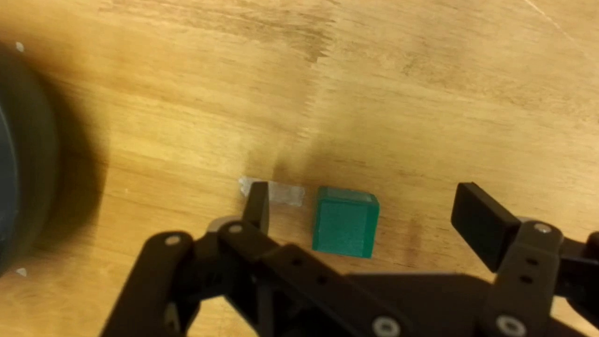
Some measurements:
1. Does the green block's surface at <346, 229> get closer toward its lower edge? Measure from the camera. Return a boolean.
False
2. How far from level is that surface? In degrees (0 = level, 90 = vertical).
1 degree
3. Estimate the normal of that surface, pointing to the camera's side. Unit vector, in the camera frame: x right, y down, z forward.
x=-0.09, y=0.15, z=-0.98
